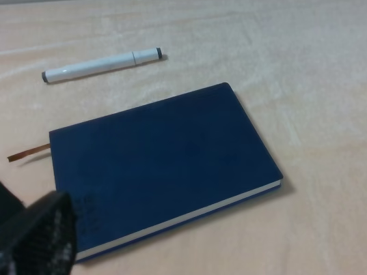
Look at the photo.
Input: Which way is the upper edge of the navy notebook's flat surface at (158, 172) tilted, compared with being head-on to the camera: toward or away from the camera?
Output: Away
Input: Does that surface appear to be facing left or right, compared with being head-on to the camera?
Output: Left
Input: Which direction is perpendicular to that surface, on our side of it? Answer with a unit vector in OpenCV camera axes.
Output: x=-0.09, y=-0.62, z=-0.78
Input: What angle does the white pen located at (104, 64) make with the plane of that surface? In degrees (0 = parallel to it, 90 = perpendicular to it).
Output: 0 degrees
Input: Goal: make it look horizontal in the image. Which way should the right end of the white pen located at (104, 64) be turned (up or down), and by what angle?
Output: Turn it down by 12 degrees
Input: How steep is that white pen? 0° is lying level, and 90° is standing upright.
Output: 0 degrees
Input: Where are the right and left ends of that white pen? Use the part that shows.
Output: (161, 52) and (42, 78)
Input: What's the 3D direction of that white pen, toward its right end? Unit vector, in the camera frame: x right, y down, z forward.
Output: x=0.96, y=-0.25, z=0.08
